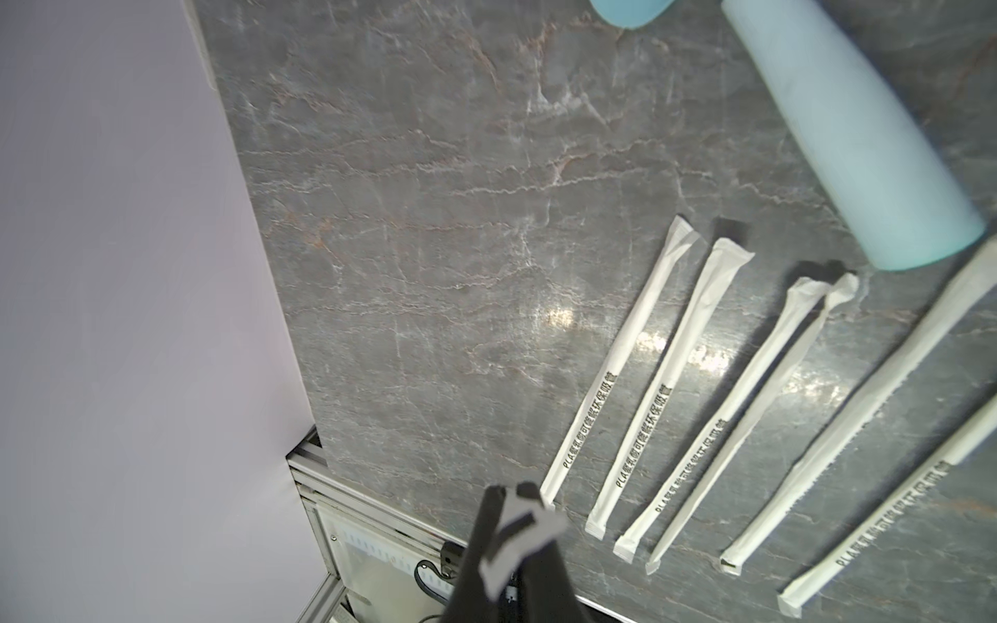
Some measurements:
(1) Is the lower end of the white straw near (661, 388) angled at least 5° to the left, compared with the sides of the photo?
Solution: yes
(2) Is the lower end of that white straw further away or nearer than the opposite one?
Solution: further away
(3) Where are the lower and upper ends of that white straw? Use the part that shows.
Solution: (589, 534) and (733, 240)
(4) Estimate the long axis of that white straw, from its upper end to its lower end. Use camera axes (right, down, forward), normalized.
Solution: x=-0.11, y=0.82, z=0.56
